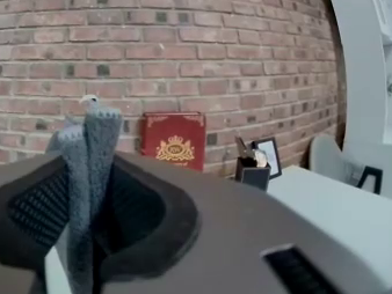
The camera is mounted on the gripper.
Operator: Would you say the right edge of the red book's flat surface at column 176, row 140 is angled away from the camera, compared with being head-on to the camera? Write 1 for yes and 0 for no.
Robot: 1
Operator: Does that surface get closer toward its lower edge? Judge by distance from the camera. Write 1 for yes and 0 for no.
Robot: 0
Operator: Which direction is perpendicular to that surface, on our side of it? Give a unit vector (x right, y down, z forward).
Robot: (0.26, 0.32, -0.91)
